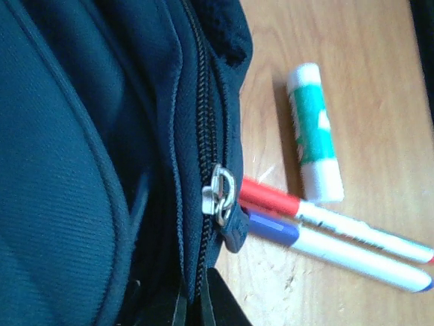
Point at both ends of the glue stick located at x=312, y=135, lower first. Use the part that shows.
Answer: x=324, y=202 and x=300, y=65
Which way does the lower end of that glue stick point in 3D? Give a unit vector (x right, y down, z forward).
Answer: x=0.09, y=0.96, z=-0.27
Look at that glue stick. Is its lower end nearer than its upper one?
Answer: Yes
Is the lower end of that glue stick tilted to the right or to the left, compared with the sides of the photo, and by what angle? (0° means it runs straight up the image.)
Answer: To the right by 10 degrees
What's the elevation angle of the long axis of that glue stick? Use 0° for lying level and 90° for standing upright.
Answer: 1 degree
